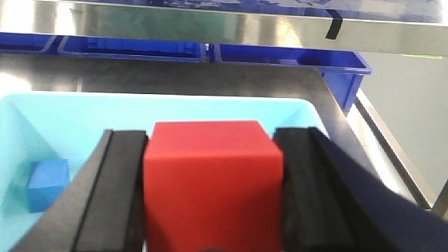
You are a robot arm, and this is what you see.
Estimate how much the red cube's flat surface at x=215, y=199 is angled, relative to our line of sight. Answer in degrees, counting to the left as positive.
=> -7
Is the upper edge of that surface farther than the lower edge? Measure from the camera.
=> no
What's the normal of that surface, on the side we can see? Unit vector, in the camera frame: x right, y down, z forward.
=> x=0.12, y=0.39, z=-0.91
